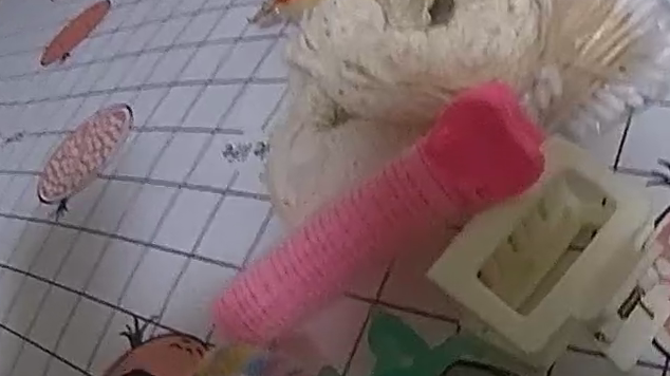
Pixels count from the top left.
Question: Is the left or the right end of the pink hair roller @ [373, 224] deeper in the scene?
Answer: The left end

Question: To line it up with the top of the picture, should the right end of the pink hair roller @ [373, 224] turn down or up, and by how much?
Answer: Turn it 35 deg down

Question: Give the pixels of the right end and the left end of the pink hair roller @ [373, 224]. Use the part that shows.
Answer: [532, 117] and [219, 337]

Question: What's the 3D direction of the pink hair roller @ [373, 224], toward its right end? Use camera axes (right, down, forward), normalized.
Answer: [0.71, -0.54, -0.45]

